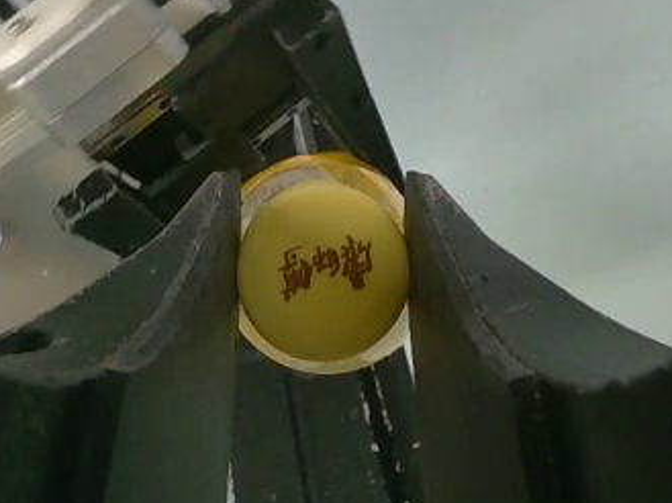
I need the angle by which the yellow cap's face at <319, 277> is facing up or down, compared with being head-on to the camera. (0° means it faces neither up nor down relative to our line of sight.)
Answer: Down by 9 degrees.
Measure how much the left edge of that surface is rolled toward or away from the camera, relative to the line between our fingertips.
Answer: Toward by 1 degree.
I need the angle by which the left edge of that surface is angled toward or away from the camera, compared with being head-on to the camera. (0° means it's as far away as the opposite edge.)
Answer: Away by 1 degree.
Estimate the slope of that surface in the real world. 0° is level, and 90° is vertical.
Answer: 44 degrees.
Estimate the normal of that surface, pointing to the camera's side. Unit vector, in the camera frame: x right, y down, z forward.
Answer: x=0.01, y=0.13, z=-0.99
